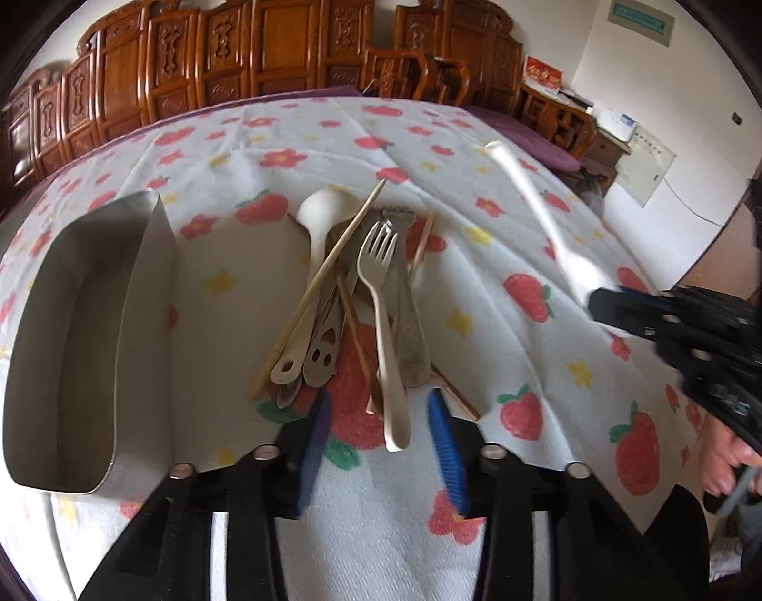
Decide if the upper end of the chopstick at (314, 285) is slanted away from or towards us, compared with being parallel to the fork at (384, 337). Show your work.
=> Ends: upper (385, 180); lower (251, 397)
Axis, lower to upper (right, down, forward): (0.38, -0.79, 0.48)
Other ends: upper (367, 223); lower (401, 450)
Other axis, lower to upper: (-0.11, -0.71, 0.70)
Result: Towards us
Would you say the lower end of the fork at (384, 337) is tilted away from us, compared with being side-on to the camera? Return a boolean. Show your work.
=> Ends: lower (401, 450); upper (367, 223)
Axis, upper to lower (right, down, forward): (0.11, 0.71, -0.70)
Result: False
